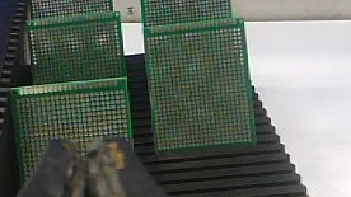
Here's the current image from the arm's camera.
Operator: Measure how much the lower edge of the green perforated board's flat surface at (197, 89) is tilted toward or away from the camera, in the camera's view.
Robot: 7° away from the camera
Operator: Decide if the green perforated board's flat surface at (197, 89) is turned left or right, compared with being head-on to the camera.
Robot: right
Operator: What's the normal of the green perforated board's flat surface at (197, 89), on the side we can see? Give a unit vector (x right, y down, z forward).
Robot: [0.16, 0.14, -0.98]
